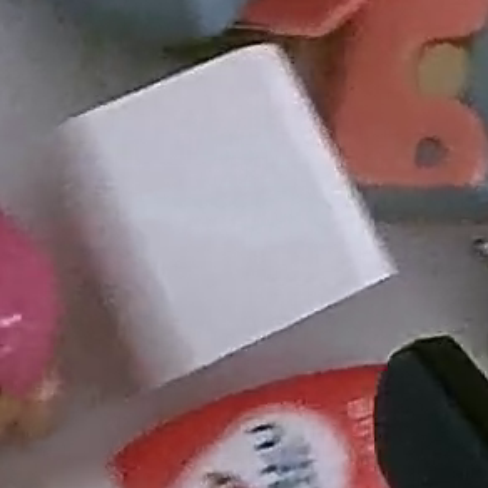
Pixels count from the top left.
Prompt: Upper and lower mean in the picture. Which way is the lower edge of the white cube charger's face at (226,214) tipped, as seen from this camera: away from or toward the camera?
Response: Toward the camera.

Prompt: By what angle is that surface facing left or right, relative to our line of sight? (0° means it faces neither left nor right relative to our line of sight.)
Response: 11 deg right.

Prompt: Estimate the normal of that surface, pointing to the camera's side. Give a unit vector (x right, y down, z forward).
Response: (0.20, -0.21, -0.96)

